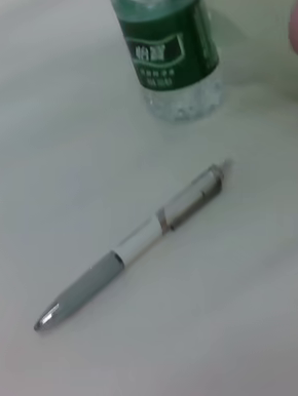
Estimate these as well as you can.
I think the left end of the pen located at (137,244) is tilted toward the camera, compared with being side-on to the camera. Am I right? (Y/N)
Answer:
Y
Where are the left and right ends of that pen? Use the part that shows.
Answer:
(35,330) and (232,164)
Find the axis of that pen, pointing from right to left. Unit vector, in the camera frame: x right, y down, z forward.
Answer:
[-0.73, 0.59, -0.35]
